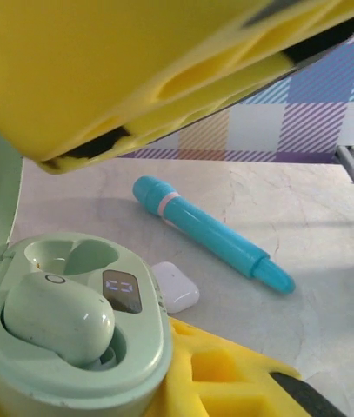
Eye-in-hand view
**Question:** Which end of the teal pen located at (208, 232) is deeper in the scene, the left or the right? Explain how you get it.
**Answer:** Ends: left (135, 182); right (293, 290)
Axis, right to left (right, down, forward): [-0.67, -0.48, 0.56]
Result: Left

